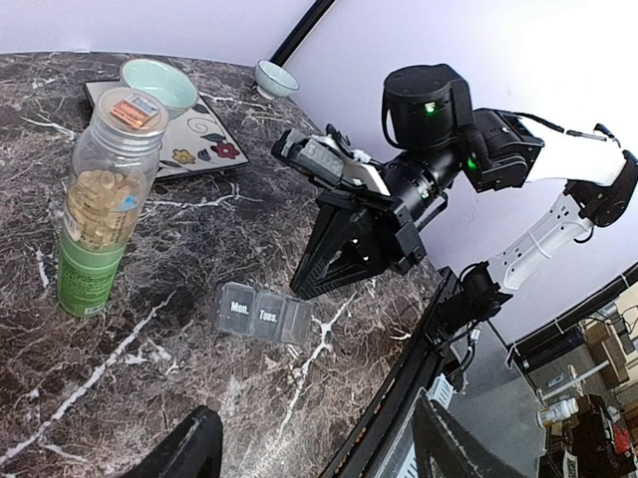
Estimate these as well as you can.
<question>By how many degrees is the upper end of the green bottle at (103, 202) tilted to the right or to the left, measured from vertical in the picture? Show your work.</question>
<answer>Ends: upper (144, 93); lower (76, 316)
Result: right by 17 degrees</answer>
